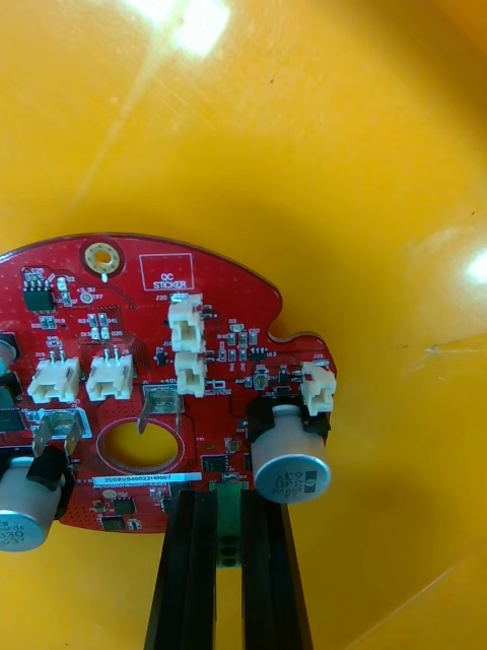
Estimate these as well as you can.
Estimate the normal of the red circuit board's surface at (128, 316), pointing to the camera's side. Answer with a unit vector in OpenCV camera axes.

x=0.04, y=0.49, z=-0.87

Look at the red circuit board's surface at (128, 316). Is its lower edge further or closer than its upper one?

Further.

